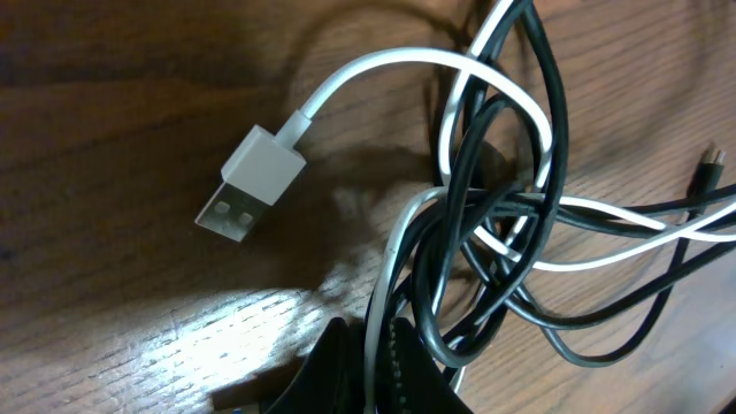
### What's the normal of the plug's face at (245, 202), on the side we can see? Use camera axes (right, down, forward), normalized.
(0.36, 0.48, -0.80)

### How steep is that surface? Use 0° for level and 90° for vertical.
11°

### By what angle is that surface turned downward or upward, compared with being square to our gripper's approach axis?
5° downward

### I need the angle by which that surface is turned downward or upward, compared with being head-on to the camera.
28° downward

